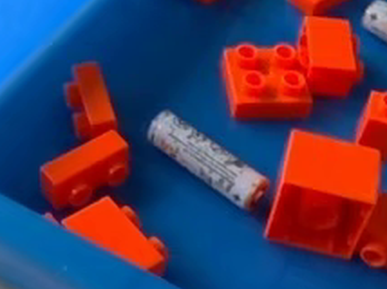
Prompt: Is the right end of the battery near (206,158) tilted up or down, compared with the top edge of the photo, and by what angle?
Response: 36° down

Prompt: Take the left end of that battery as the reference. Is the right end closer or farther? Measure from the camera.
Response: Closer

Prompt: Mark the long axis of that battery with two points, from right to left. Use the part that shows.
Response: (260,197) and (152,120)

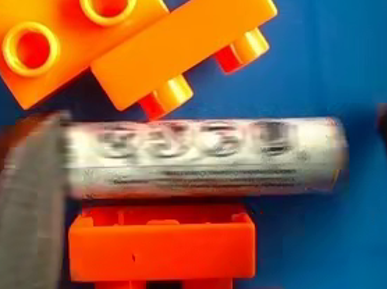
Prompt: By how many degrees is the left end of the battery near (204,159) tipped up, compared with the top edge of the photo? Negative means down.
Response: -1

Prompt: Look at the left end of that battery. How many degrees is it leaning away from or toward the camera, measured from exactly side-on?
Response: 4° toward the camera

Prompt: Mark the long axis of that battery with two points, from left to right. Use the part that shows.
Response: (66,161) and (347,157)

